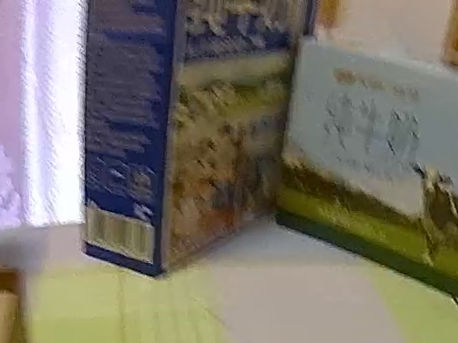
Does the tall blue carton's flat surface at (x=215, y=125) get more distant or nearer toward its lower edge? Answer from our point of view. More distant.
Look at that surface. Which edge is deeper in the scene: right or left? Right.
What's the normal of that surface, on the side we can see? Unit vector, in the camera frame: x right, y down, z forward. [0.83, 0.25, -0.50]
